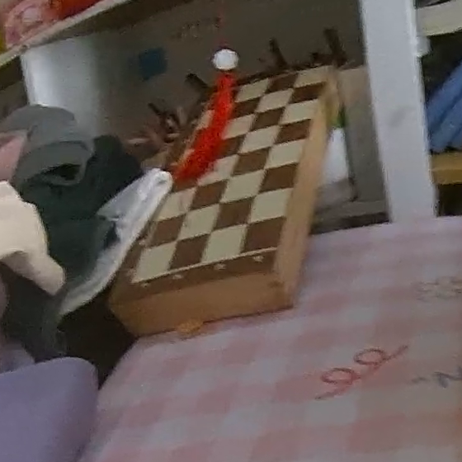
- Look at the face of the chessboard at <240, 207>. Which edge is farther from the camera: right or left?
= left
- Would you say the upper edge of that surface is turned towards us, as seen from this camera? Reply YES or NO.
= NO
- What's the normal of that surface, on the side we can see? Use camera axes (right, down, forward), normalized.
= [-0.40, -0.68, -0.61]
